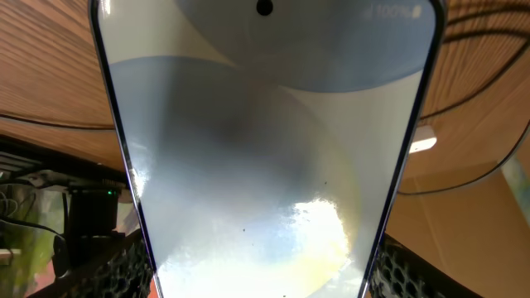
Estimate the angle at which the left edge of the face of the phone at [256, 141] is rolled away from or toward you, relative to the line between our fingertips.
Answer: Away by 2 degrees
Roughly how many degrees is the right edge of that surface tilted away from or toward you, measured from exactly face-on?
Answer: Toward by 4 degrees
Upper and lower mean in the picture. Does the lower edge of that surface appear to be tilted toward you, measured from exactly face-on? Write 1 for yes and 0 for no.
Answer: 0
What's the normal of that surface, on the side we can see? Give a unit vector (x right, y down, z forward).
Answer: x=-0.03, y=0.43, z=-0.90
